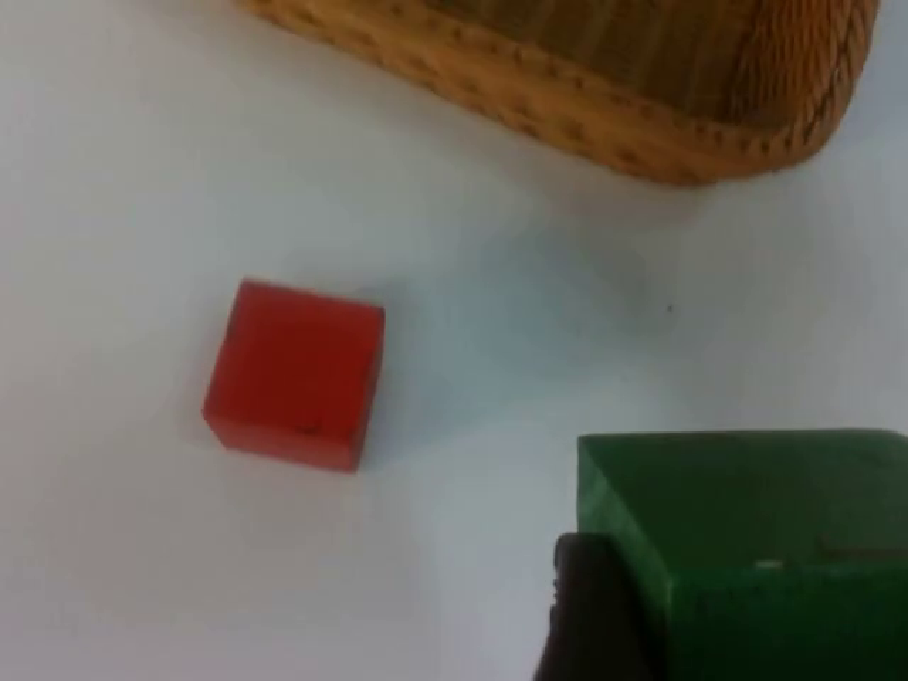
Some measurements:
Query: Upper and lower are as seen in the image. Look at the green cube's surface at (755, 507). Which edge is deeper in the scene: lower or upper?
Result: Upper
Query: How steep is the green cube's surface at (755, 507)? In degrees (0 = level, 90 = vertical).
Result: 60°
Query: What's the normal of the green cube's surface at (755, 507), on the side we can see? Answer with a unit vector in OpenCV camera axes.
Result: (-0.05, -0.98, -0.18)
